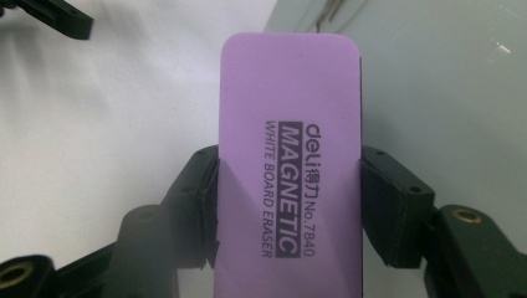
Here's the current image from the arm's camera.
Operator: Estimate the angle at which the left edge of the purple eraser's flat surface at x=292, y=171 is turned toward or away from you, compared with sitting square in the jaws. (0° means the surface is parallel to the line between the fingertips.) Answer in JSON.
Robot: {"direction": "away", "degrees": 2}
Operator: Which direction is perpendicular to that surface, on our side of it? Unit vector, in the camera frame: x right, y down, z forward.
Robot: x=-0.02, y=-0.10, z=-1.00
